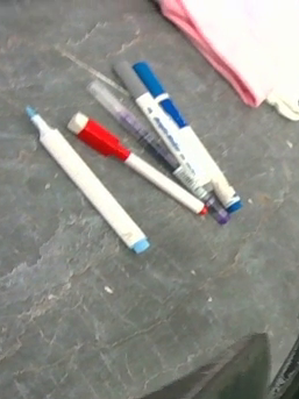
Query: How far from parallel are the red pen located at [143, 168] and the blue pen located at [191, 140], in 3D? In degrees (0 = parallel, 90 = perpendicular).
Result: 36°
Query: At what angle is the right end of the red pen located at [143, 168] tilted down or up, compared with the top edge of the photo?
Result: down by 35°
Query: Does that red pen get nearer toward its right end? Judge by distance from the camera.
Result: nope
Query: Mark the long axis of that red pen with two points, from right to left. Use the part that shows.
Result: [205, 213] and [72, 118]
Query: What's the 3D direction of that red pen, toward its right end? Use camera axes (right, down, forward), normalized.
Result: x=0.78, y=0.55, z=0.31
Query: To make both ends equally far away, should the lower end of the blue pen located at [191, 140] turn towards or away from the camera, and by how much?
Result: turn it away from the camera by 14°
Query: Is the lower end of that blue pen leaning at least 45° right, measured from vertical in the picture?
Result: nope
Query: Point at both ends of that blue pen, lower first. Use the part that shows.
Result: [239, 209] and [137, 62]
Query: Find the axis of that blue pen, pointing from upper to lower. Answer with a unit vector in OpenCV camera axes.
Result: x=0.54, y=0.82, z=-0.18
